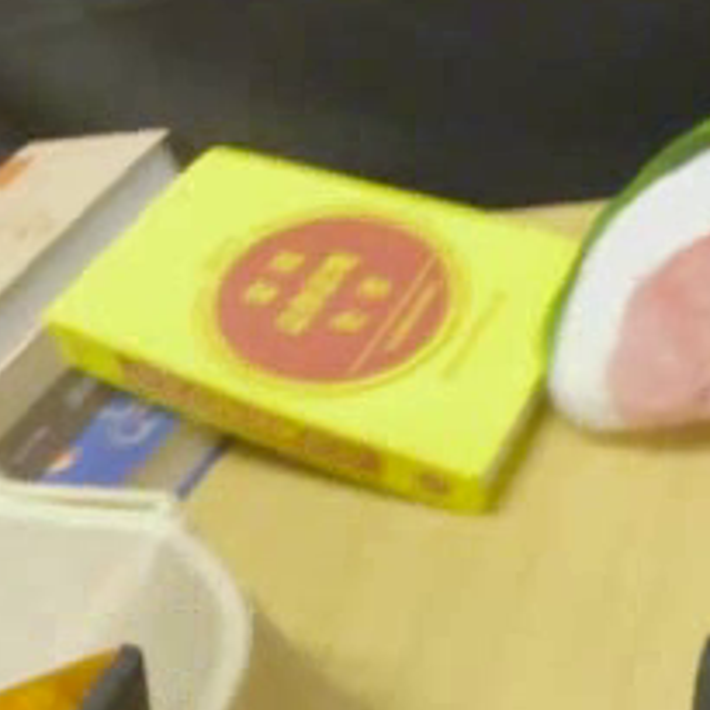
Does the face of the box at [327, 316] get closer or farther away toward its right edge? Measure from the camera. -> Closer.
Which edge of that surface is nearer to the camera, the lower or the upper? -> The lower edge.
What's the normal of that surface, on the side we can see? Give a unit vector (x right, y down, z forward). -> [-0.13, -0.61, -0.78]
